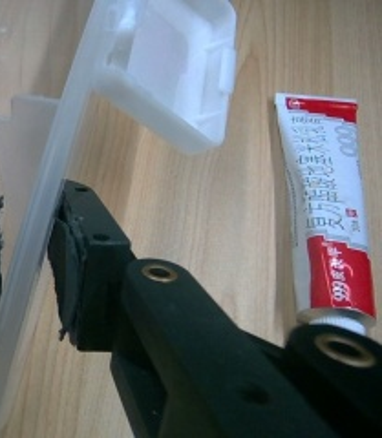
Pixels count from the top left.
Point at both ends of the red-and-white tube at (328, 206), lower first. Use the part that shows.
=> (336, 330) and (320, 84)
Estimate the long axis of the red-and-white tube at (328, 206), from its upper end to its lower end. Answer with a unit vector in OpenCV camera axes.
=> [-0.11, 0.80, -0.59]
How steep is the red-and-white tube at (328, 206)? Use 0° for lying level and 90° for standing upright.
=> 6°
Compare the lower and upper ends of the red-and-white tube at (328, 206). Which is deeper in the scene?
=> the upper end
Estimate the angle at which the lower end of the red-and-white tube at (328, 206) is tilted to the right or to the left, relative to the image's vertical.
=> to the right by 4°
